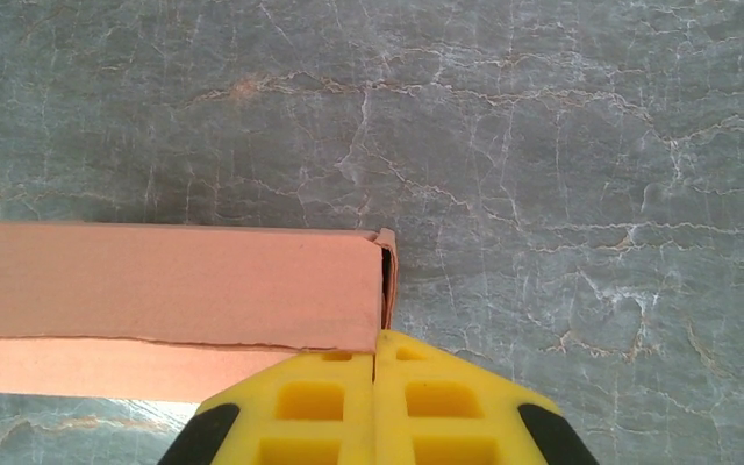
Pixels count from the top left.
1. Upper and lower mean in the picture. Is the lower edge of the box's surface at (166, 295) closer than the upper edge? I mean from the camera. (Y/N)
Y
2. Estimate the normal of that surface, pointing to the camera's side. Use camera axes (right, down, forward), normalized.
(-0.06, -0.56, -0.82)
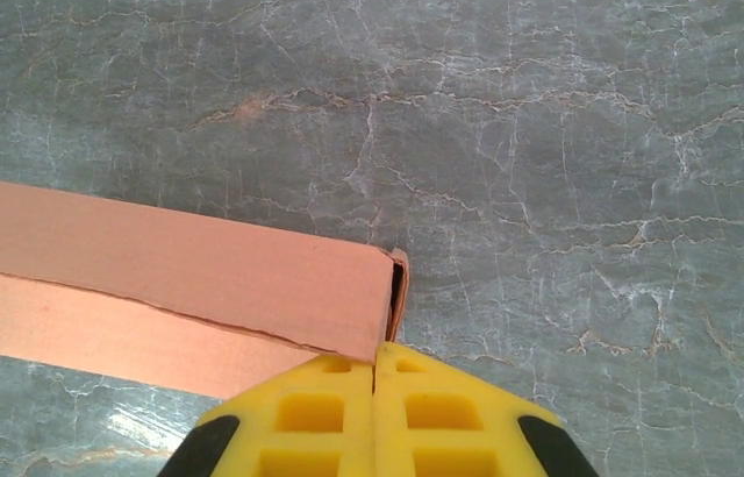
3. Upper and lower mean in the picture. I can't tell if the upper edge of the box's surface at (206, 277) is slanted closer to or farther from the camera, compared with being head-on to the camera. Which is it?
Farther from the camera.
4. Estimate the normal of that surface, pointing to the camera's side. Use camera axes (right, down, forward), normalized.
(0.04, -0.65, -0.76)
